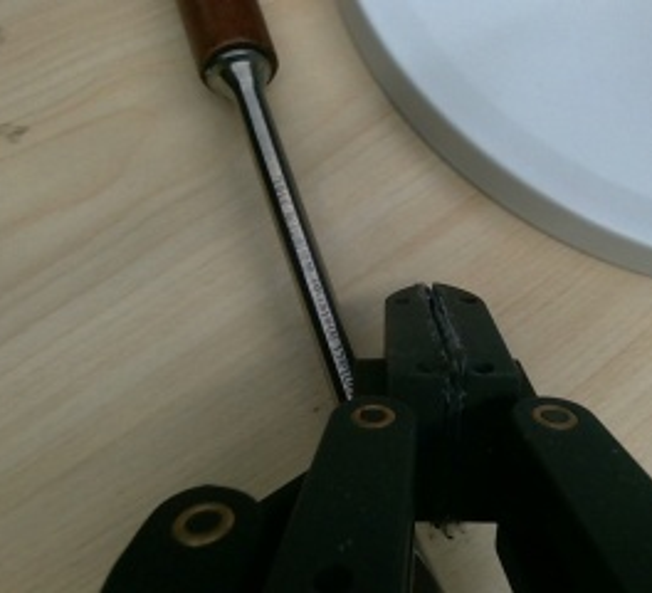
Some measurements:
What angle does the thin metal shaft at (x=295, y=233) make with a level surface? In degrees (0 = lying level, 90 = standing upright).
4 deg

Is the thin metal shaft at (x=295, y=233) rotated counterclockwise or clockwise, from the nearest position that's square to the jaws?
counterclockwise

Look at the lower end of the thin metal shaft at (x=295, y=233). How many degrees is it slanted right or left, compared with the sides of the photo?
right by 18 deg

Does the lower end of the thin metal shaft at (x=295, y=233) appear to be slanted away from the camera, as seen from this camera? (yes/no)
no

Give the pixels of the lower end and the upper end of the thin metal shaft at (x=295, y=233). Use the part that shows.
(x=350, y=398) and (x=234, y=50)

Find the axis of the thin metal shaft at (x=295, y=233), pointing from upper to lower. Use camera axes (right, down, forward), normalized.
[0.31, 0.93, -0.17]

